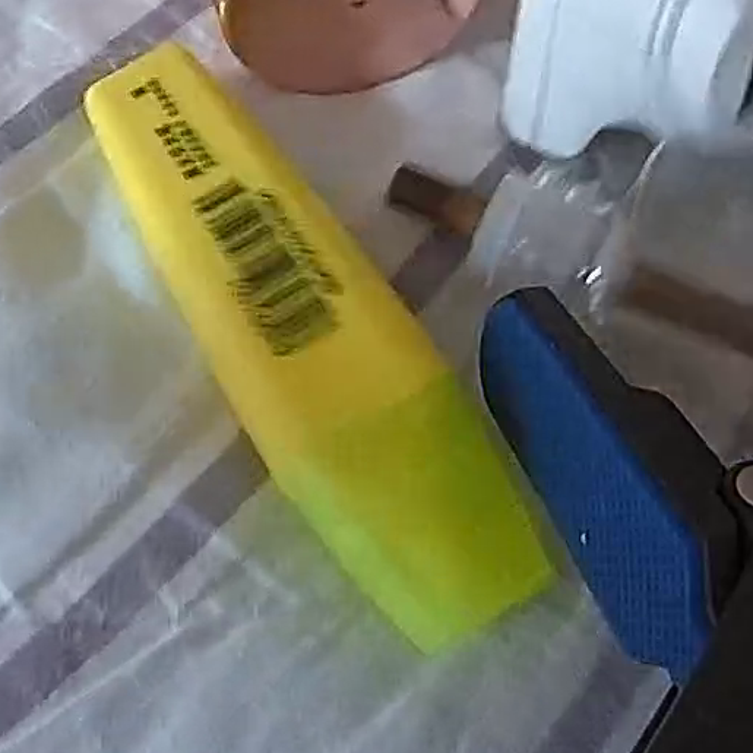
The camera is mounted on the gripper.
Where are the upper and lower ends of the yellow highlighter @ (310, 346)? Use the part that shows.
(128, 62) and (488, 625)
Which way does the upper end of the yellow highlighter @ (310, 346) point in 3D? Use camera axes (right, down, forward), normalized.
(-0.53, -0.79, 0.32)
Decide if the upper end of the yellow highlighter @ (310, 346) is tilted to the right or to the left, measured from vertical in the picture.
Left
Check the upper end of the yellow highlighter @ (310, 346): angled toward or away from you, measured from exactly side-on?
Away
